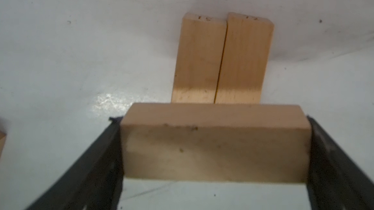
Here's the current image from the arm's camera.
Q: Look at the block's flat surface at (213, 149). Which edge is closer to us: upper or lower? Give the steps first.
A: Normal (right, down, forward): [-0.15, 0.54, -0.83]
Result: the upper edge
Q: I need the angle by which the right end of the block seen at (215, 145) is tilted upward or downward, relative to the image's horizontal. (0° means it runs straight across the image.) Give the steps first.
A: Ends: right (314, 146); left (117, 143)
Result: downward by 1 degree
